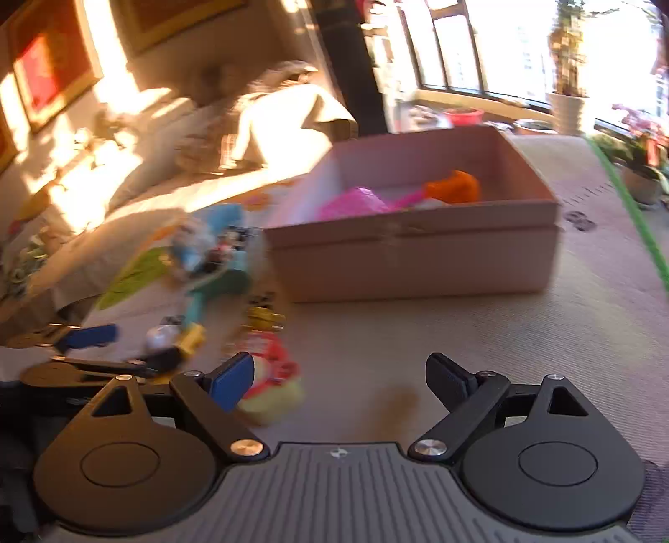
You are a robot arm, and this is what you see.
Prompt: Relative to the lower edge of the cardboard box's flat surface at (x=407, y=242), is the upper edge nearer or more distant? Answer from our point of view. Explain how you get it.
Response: Normal (right, down, forward): (-0.24, 0.61, -0.76)
Result: nearer

